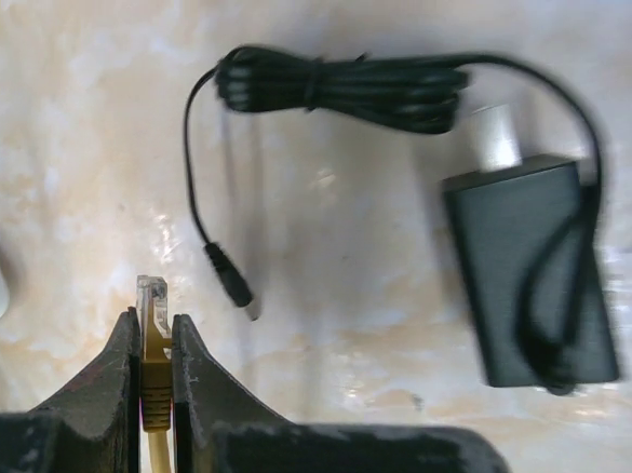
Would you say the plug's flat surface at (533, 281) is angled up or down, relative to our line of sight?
down
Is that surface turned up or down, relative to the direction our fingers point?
up
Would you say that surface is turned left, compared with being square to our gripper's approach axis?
yes
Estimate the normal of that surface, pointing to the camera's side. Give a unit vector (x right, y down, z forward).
[-0.21, 0.17, -0.96]
